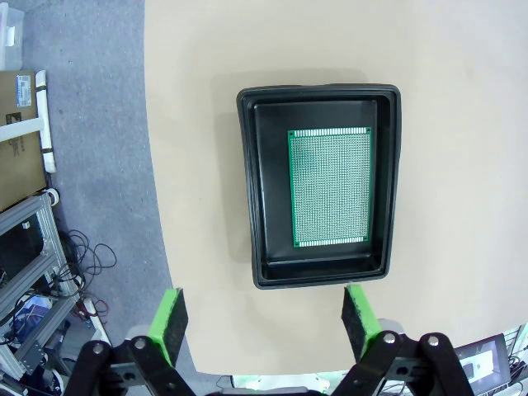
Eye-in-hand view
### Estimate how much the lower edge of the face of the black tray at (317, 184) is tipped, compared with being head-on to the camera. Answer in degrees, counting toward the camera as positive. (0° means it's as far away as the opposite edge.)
-17

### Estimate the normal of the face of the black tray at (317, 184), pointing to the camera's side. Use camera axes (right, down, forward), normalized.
x=-0.01, y=0.34, z=-0.94

